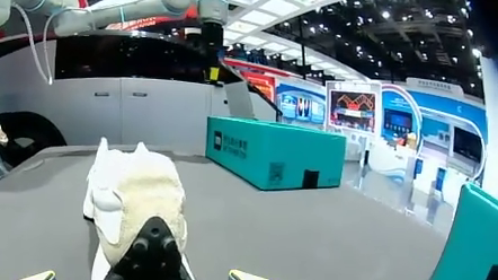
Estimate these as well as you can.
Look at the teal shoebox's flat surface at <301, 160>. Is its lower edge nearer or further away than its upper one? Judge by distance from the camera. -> further away
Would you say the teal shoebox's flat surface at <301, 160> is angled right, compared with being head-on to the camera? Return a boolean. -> true
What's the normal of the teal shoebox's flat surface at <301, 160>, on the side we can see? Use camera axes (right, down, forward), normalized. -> [0.50, 0.12, -0.86]
